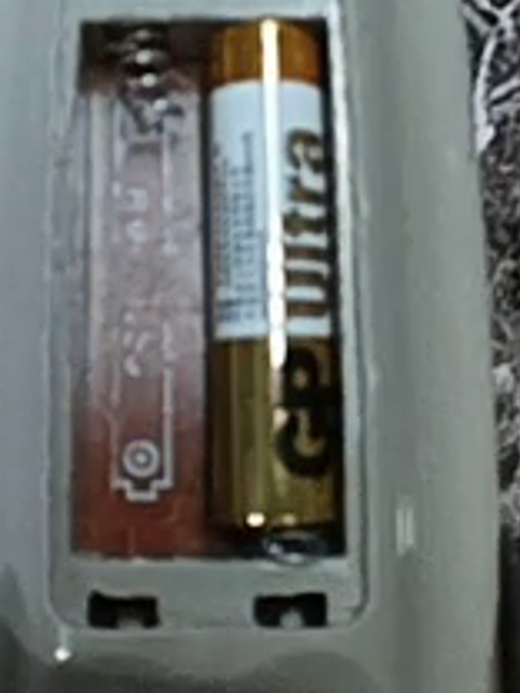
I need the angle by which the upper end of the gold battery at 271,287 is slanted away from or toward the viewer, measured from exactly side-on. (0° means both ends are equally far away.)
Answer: 8 degrees away
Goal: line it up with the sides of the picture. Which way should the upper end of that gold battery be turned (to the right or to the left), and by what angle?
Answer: 0 degrees
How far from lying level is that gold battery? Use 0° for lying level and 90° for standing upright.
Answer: 14 degrees
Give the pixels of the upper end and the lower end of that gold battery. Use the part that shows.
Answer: 268,21 and 271,553
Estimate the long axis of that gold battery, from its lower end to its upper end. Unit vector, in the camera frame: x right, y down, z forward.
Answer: x=-0.01, y=-1.00, z=0.08
